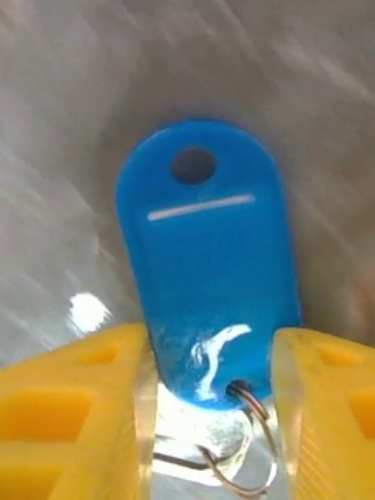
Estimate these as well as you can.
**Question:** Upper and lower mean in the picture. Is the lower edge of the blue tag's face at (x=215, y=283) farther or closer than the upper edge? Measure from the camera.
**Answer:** Farther.

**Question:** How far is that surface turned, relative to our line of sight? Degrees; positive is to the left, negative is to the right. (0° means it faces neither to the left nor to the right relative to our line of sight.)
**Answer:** 0

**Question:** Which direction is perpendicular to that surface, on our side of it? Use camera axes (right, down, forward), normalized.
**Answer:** [-0.04, 0.57, -0.82]

